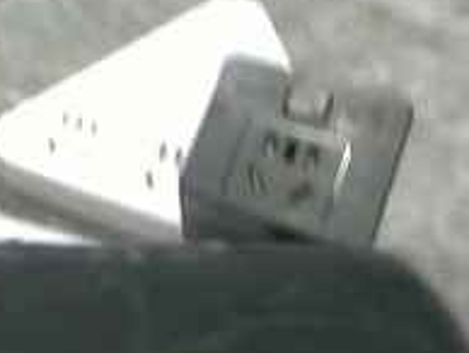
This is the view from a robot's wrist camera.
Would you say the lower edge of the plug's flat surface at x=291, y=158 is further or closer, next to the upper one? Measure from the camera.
closer
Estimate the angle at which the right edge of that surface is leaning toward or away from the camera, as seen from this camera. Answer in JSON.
{"direction": "away", "degrees": 4}
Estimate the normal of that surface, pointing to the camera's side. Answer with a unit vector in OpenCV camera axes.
(0.03, -0.39, -0.92)
